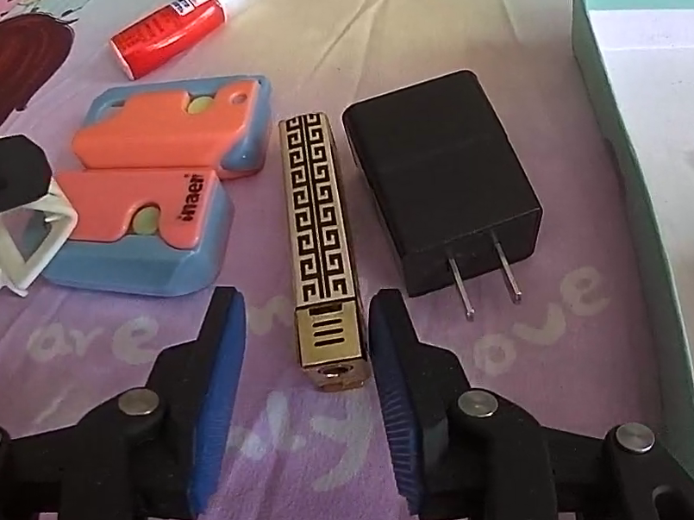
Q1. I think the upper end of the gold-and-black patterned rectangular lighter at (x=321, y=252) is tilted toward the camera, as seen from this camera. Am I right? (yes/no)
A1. No

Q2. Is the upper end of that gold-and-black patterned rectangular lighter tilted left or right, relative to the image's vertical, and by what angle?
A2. 6° left

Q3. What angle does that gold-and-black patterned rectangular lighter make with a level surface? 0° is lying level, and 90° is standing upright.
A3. 5°

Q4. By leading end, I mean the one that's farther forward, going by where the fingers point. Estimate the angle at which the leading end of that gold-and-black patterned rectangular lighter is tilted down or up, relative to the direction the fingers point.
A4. 38° up

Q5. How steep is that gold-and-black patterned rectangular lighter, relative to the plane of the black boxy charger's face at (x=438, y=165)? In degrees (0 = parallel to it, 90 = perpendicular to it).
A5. 1°

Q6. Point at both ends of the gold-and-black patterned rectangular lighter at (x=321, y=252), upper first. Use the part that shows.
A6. (x=305, y=113) and (x=336, y=390)

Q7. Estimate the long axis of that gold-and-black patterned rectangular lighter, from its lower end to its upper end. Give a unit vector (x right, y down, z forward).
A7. x=-0.12, y=-0.89, z=0.44

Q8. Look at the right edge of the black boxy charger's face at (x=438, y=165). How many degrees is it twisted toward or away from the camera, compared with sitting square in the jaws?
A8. 14° toward

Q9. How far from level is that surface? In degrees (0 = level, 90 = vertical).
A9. 6°

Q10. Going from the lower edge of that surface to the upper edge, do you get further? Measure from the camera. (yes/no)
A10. Yes

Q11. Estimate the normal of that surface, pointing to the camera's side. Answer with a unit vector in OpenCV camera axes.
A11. x=-0.17, y=-0.40, z=-0.90

